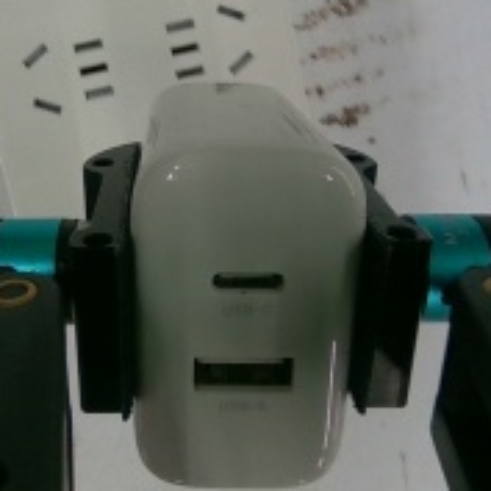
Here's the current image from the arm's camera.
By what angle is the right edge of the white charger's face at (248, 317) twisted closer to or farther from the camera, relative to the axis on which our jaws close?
0°
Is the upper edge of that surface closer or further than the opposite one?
closer
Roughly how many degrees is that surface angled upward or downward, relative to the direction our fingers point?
4° up
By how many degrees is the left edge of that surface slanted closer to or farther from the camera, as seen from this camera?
9° closer
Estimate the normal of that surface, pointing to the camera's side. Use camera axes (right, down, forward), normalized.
x=0.14, y=0.37, z=-0.92
